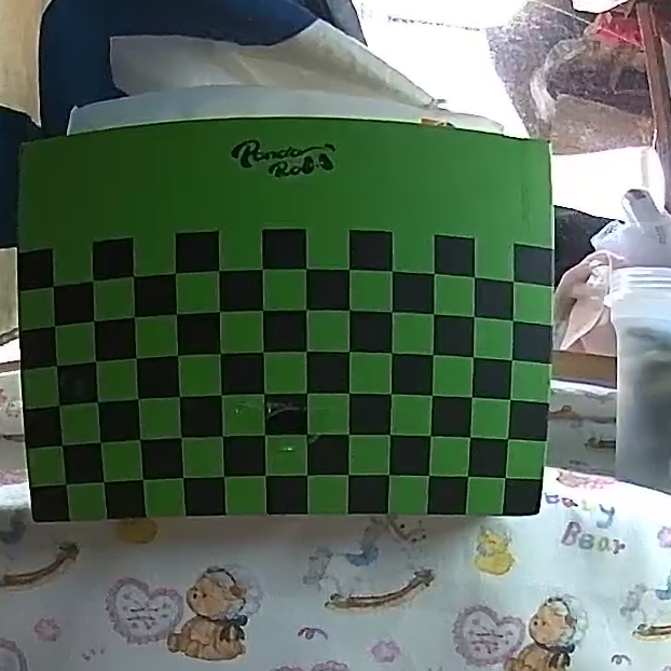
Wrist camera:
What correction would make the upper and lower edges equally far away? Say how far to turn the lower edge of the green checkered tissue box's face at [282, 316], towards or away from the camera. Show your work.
Normal (right, down, forward): x=0.09, y=-0.01, z=-1.00
Result: Turn it away from the camera by 2 deg.
